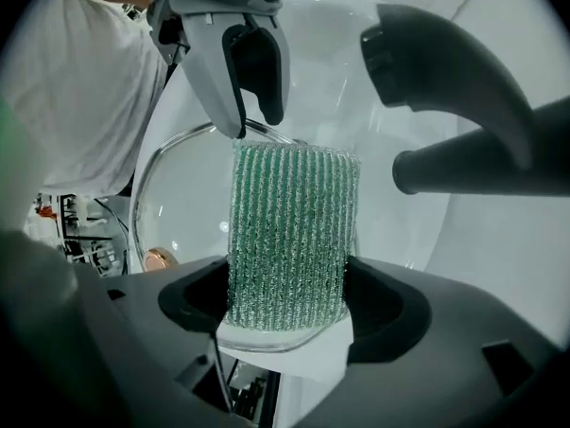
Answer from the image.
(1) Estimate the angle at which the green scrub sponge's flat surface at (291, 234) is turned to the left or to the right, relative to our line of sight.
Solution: right by 6°
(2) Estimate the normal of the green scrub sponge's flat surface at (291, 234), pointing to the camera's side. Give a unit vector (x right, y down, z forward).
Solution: x=0.07, y=-0.04, z=-1.00
